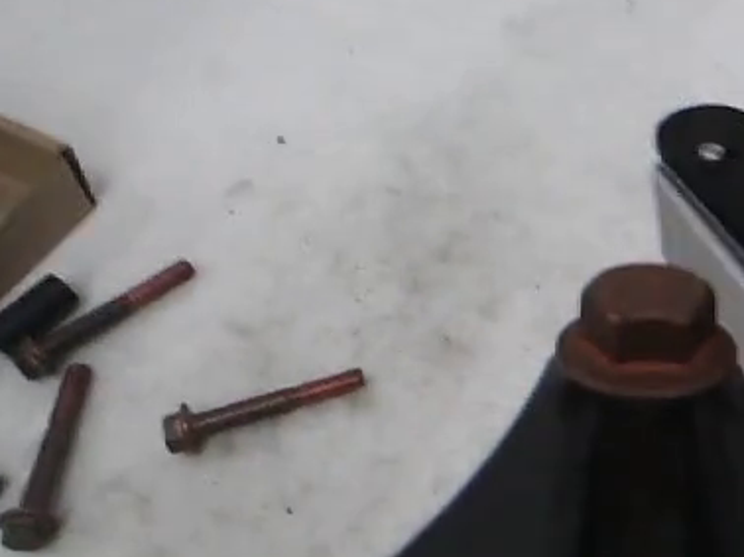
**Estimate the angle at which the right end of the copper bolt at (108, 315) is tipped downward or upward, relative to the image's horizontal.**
up by 31°

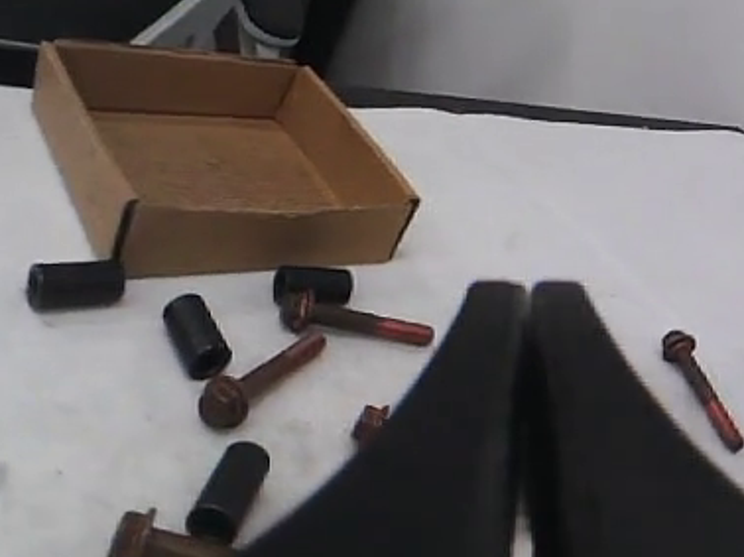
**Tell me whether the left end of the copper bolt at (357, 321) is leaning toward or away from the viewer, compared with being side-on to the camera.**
toward

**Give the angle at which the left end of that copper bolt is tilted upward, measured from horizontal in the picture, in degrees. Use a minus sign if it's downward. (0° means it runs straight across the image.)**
12

